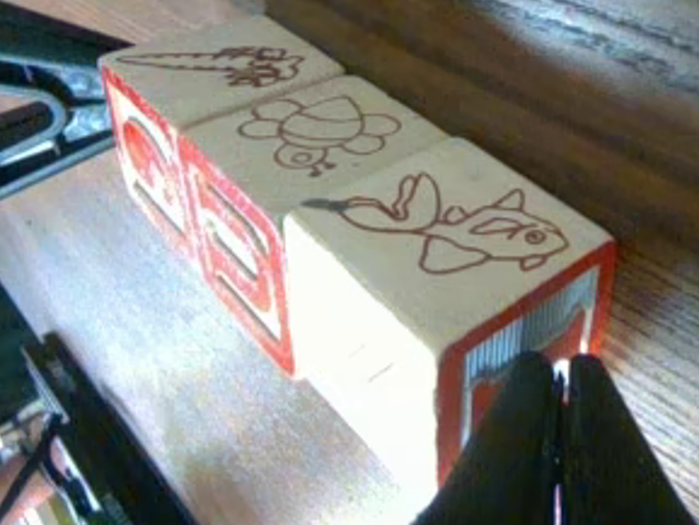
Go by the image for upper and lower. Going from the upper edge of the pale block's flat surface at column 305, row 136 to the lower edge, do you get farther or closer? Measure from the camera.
Closer.
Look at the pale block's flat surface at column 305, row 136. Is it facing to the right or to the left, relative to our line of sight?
Left.
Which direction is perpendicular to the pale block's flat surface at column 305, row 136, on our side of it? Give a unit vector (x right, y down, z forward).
[-0.10, -0.76, -0.64]
